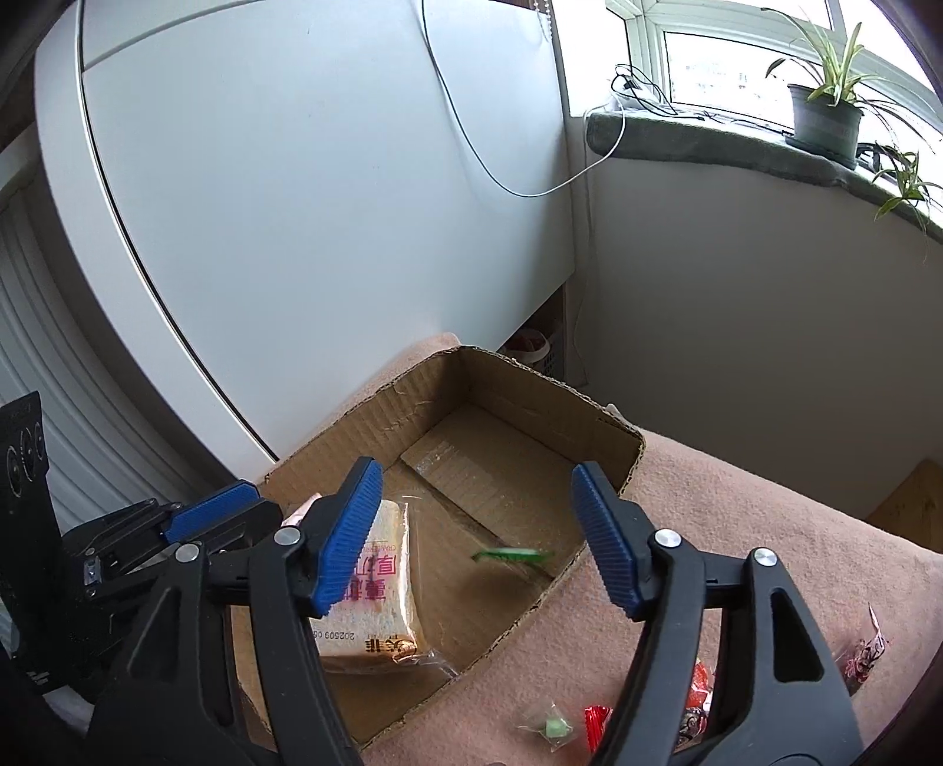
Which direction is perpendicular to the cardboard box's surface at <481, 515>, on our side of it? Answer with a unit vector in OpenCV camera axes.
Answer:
x=-0.16, y=-0.70, z=-0.70
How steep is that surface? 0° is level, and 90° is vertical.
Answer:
1°
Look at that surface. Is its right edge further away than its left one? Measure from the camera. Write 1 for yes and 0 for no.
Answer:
0
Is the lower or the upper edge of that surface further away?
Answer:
Upper
